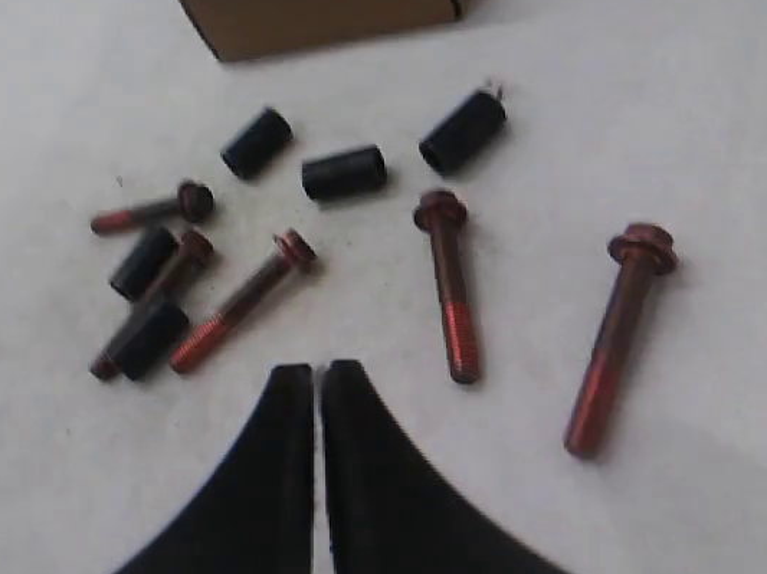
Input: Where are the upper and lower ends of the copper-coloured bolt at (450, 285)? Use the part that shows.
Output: (436, 190) and (465, 384)
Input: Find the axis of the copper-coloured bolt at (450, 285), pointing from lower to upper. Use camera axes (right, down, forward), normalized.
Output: x=-0.06, y=-0.83, z=0.56
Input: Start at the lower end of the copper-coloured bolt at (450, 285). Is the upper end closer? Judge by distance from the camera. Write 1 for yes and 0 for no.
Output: 0
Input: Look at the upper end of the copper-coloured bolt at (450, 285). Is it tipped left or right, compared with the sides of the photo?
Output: left
